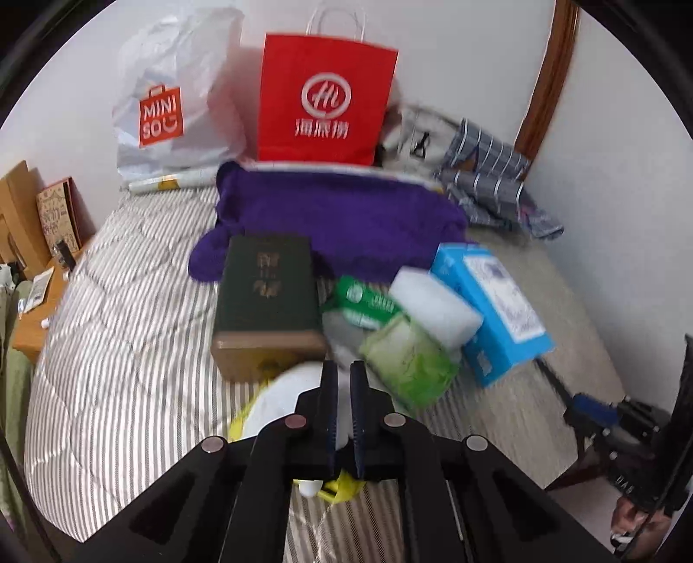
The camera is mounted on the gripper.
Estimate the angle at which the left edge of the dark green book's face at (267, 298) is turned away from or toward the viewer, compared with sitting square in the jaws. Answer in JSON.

{"direction": "toward", "degrees": 9}

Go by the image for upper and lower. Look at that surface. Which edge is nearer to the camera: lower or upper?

Lower.

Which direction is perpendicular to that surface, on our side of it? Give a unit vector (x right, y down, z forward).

(0.18, -0.69, -0.70)

